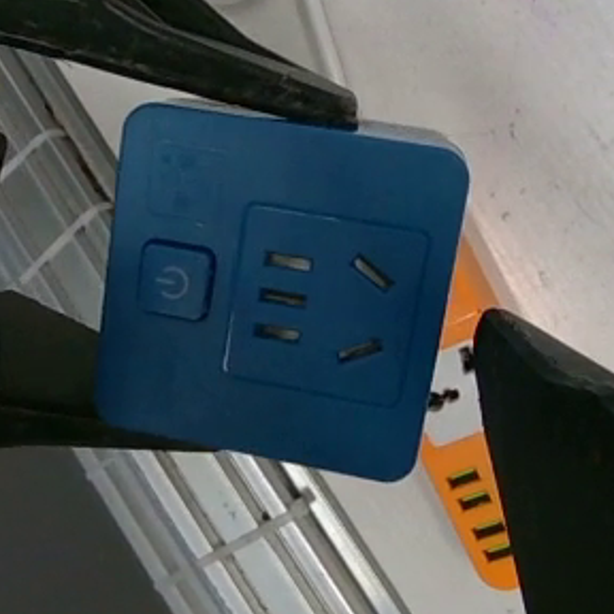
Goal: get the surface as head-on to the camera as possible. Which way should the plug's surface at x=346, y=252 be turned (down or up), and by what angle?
Turn it 10 degrees up.
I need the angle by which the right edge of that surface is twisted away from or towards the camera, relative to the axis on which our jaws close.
9 degrees towards.
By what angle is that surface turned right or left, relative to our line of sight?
4 degrees left.
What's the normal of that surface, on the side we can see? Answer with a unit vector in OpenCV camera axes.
(-0.11, 0.24, -0.97)
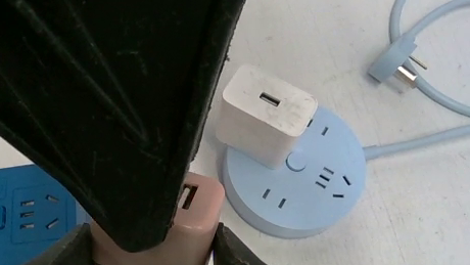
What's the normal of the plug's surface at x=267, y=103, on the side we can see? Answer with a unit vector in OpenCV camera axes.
(0.11, -0.43, -0.90)
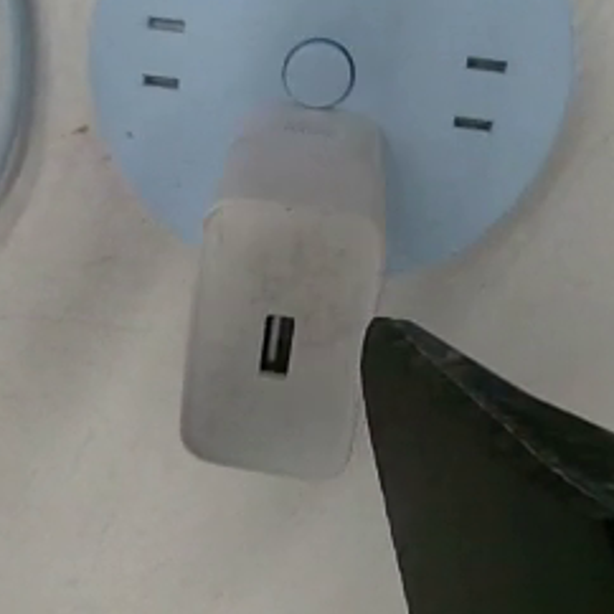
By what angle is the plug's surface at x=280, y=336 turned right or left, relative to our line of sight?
5 degrees left.
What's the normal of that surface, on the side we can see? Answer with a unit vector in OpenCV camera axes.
(-0.05, 0.45, -0.89)
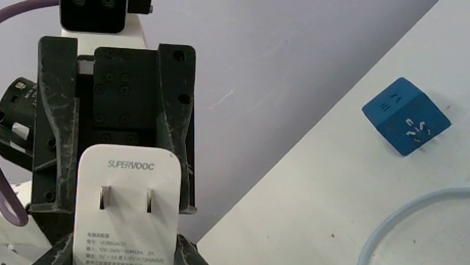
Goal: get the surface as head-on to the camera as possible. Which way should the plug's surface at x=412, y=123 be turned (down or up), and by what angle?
Turn it 28 degrees up.
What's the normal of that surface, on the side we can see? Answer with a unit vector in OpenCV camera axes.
(0.05, 0.44, -0.90)
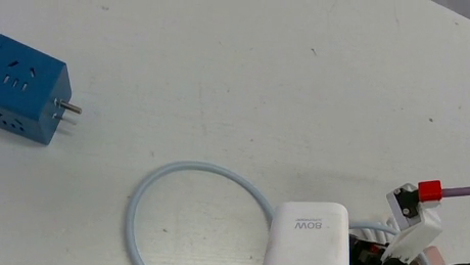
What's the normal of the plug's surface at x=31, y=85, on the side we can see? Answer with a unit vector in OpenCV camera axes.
(0.31, -0.36, -0.88)
